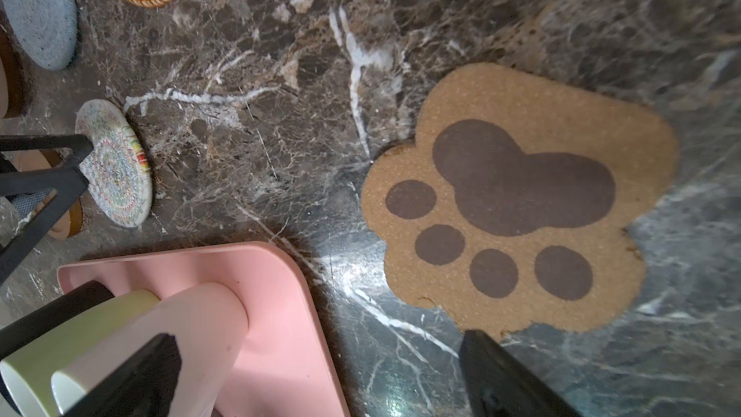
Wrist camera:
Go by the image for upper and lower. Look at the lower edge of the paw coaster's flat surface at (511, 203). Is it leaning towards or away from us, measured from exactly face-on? away
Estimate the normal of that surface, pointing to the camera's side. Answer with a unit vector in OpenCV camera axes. x=-0.29, y=0.37, z=-0.88
